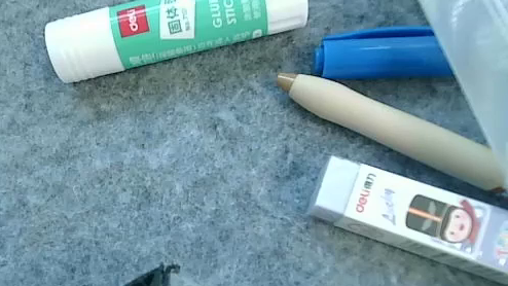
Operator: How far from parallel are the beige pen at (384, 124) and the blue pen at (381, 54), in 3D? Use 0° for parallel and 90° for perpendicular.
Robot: 29°.
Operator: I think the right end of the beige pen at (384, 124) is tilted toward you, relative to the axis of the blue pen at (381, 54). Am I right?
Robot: Yes.
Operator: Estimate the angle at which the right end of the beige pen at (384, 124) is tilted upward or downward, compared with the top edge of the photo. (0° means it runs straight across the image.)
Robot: 24° down.
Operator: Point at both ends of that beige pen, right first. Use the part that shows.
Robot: (506, 180) and (277, 76)
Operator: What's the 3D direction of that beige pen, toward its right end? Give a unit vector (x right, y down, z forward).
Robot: [0.88, 0.44, -0.14]
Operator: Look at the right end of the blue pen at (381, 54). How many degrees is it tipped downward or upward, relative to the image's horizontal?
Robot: 3° up.
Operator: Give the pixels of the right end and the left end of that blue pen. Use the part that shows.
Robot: (454, 50) and (313, 58)
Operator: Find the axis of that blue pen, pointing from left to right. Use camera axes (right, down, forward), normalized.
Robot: [1.00, -0.02, 0.00]
